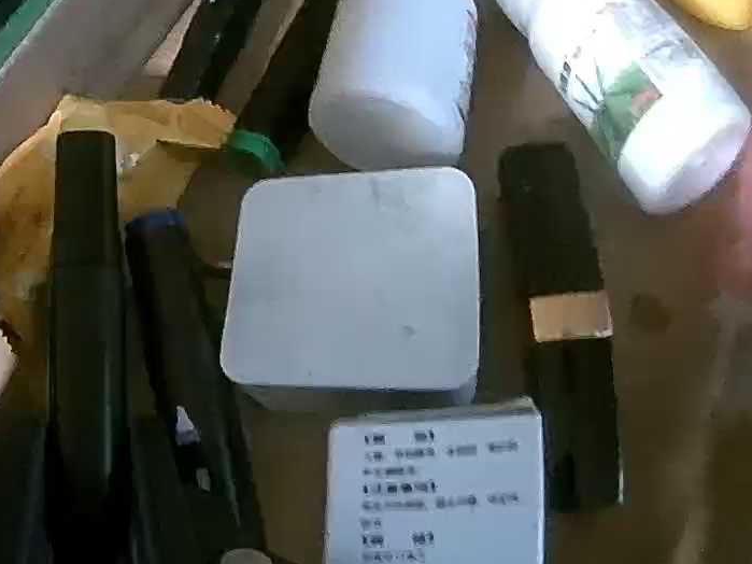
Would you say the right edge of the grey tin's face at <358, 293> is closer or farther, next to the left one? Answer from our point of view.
Closer
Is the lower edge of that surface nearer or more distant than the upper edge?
Nearer
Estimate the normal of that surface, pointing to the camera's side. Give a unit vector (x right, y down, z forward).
(-0.13, -0.41, -0.90)
